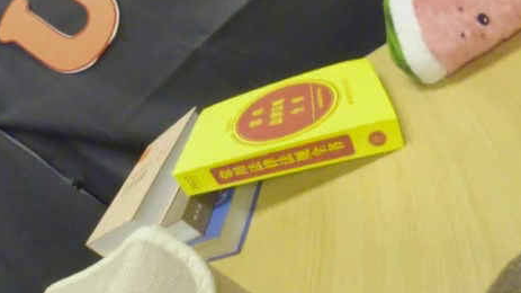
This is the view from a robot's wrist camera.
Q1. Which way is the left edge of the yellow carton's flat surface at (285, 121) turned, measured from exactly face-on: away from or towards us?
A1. away

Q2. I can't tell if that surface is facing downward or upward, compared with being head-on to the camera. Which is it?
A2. up

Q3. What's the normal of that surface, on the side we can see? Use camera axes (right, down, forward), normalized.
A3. [-0.40, -0.75, -0.52]

